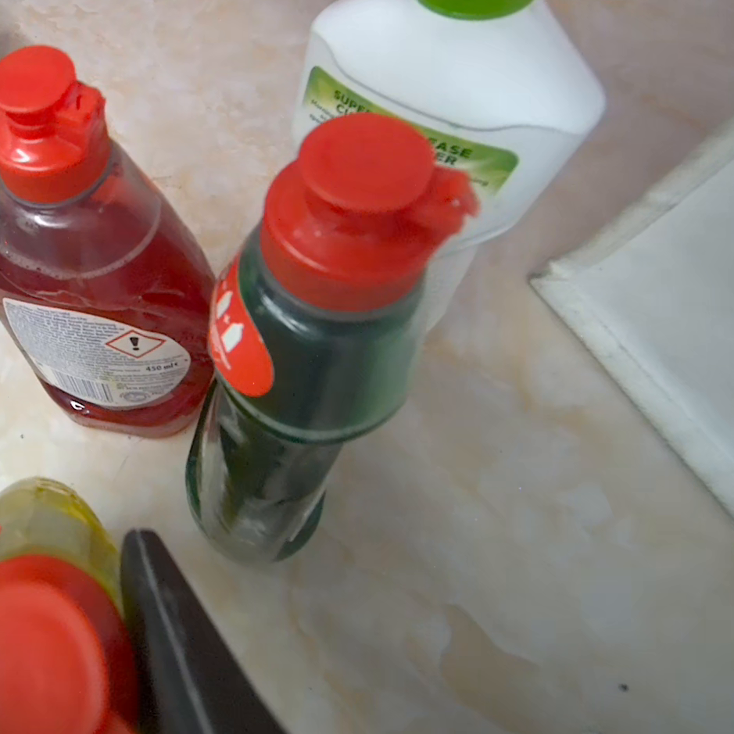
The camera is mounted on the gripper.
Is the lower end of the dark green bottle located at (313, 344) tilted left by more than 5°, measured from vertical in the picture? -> Yes.
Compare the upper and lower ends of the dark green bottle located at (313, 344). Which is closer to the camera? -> Upper.
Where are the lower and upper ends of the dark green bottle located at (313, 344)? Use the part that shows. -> (225, 553) and (406, 121)
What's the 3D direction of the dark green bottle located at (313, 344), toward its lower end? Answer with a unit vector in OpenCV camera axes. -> [-0.34, 0.67, 0.66]
